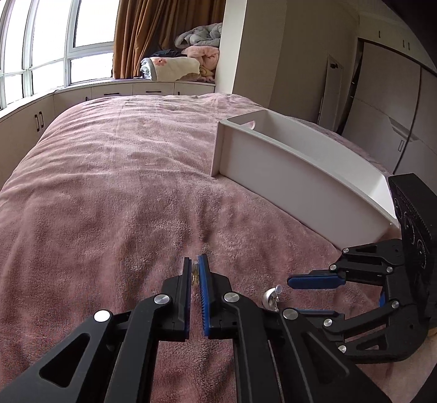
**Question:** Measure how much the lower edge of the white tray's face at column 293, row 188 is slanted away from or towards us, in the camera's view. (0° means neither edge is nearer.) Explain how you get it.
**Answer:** Normal (right, down, forward): x=-0.60, y=0.54, z=-0.59
Result: 31° away from us

